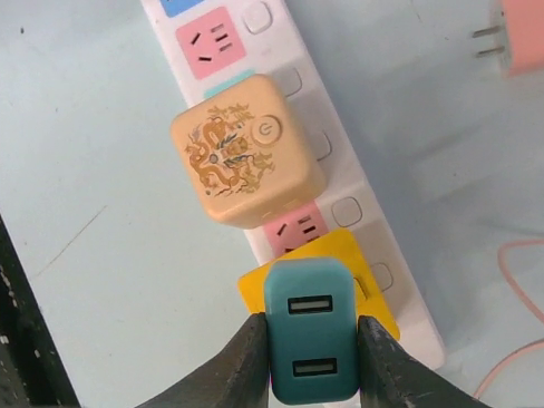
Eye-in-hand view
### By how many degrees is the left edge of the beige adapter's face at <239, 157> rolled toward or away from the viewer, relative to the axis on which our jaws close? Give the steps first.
Normal (right, down, forward): x=-0.22, y=-0.11, z=-0.97
Line between the fingertips: x=1.00, y=-0.01, z=-0.09
Result: away by 7 degrees

